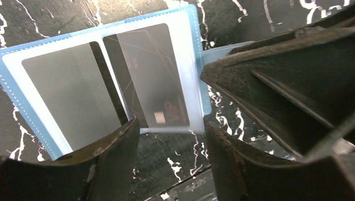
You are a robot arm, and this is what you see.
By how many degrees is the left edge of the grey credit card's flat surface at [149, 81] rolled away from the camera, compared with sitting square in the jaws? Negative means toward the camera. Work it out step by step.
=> Normal (right, down, forward): [0.19, 0.36, -0.91]
Line between the fingertips: [1.00, 0.00, 0.02]
Result: -10
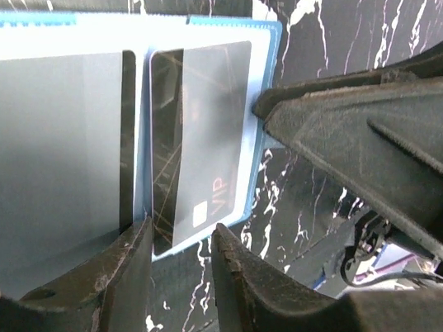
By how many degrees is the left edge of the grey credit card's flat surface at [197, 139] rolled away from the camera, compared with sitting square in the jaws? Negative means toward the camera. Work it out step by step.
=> Normal (right, down, forward): [0.75, 0.35, -0.56]
Line between the fingertips: [0.99, 0.01, 0.11]
Result: -44
